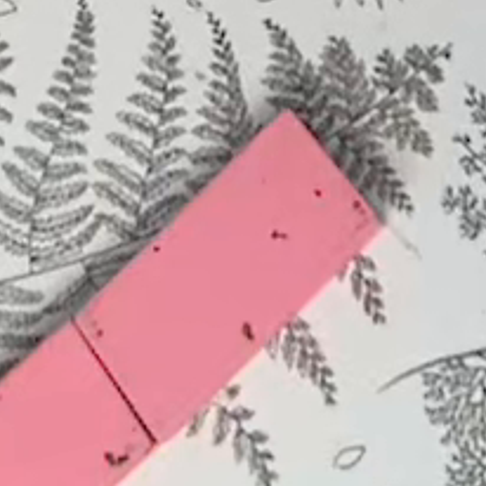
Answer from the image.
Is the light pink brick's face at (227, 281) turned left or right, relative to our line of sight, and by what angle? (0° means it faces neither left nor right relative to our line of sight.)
Left by 8°.
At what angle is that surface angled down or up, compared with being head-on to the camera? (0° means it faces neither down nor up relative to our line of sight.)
Up by 2°.
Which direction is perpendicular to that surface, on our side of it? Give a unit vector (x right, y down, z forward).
x=-0.12, y=-0.05, z=-0.99
